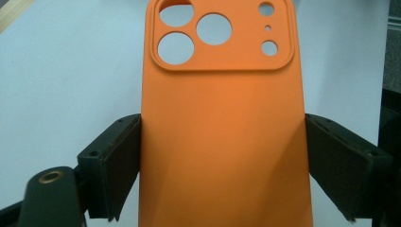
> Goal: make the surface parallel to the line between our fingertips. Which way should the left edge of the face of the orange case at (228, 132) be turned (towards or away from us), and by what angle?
0°
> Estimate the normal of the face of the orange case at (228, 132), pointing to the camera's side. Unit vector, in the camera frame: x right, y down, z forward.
[0.00, -0.13, -0.99]
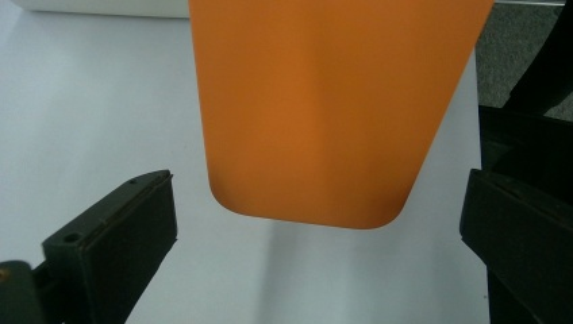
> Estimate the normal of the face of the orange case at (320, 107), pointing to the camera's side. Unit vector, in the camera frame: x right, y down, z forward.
[-0.10, 0.59, -0.80]
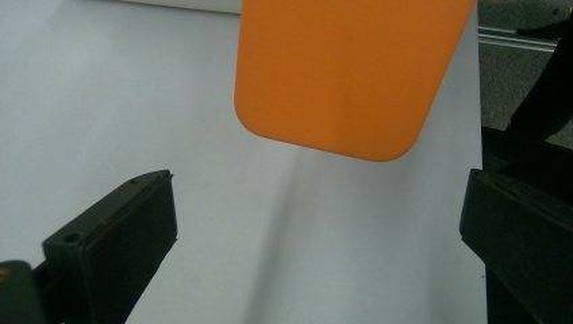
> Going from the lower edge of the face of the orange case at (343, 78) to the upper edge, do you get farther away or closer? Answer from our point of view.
closer
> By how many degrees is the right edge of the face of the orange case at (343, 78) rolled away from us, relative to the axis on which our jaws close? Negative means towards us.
-8
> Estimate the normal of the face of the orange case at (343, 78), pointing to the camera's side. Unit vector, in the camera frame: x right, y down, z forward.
[-0.14, 0.43, -0.89]
